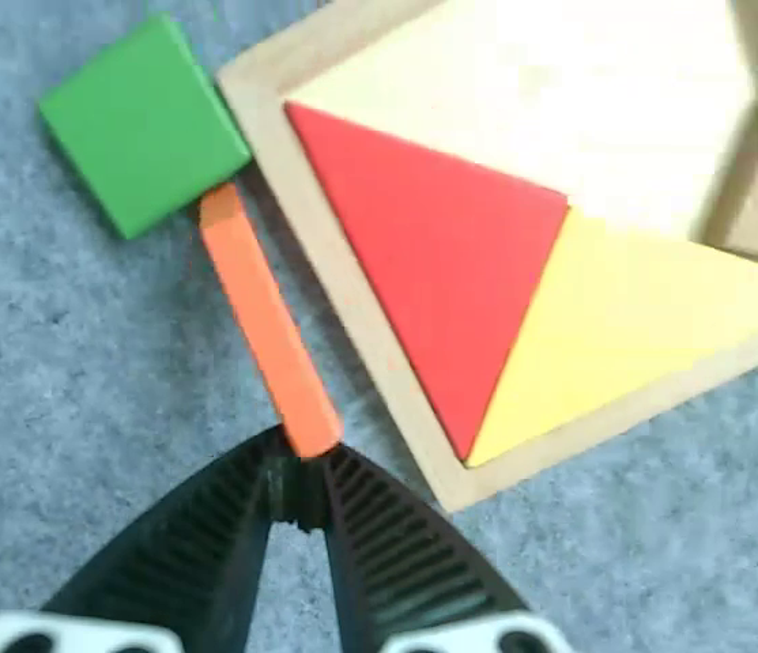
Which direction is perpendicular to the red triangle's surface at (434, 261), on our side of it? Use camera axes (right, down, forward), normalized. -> (0.05, 0.23, -0.97)
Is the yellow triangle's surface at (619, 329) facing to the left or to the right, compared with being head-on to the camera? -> Right
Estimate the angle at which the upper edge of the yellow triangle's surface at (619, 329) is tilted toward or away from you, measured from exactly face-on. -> 17 degrees toward
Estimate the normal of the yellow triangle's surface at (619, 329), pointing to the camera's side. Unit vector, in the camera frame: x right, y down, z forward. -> (0.07, 0.26, -0.96)
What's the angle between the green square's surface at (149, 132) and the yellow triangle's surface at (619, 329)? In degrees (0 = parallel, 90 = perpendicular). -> 2 degrees
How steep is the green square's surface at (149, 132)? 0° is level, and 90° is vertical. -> 1 degree
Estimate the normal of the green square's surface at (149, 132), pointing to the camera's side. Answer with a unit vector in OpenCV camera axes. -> (0.09, 0.23, -0.97)
